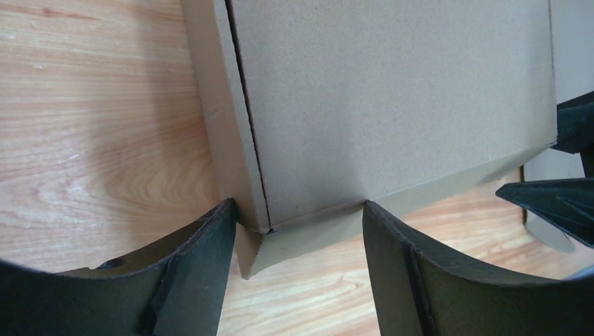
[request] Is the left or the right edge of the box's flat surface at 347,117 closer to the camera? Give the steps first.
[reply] Normal (right, down, forward): [0.44, 0.00, -0.90]
Result: left
